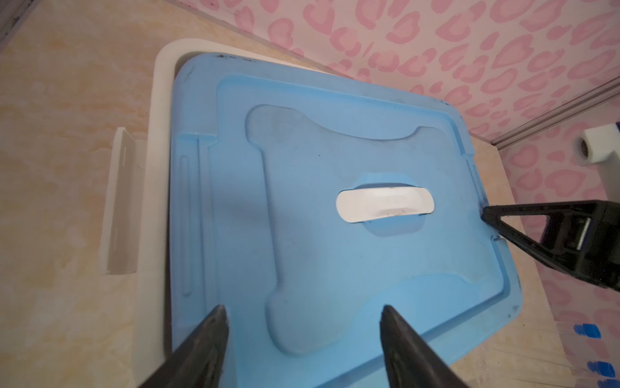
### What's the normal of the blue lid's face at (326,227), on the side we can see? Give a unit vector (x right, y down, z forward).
x=0.43, y=-0.32, z=-0.84

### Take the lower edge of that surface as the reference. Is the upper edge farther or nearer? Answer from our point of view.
Farther.

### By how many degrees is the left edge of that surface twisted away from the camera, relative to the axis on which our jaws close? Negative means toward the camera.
-23

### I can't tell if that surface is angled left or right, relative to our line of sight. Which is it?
Right.

